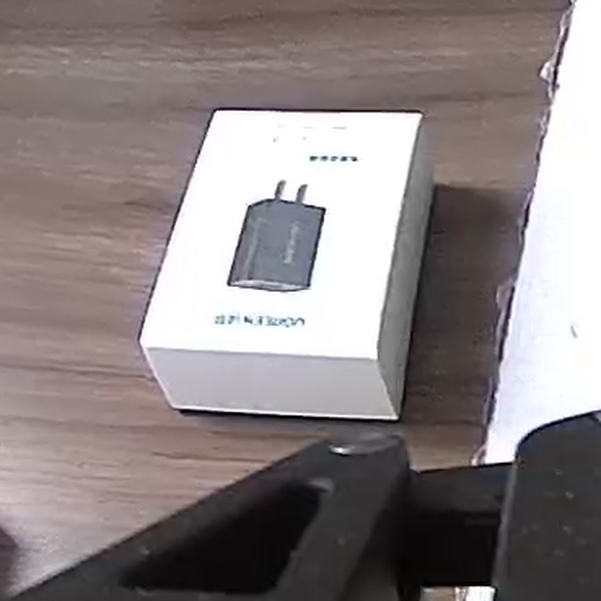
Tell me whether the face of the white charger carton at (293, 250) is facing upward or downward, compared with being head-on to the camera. upward
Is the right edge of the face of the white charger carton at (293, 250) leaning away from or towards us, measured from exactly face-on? towards us
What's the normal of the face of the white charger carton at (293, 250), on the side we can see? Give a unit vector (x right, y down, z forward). [-0.24, -0.61, -0.75]
